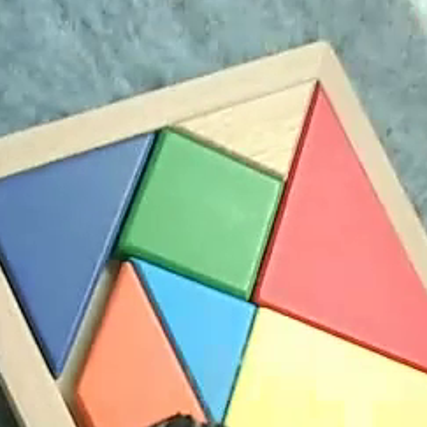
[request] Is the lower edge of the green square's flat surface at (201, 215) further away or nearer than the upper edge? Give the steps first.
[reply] Normal (right, down, forward): (0.33, -0.35, -0.88)
Result: nearer
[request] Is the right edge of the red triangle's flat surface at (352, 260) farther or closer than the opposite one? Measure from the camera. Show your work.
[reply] Normal (right, down, forward): (0.33, -0.35, -0.88)
Result: farther
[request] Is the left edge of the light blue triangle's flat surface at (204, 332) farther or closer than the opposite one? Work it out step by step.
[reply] Normal (right, down, forward): (0.32, -0.35, -0.88)
Result: closer
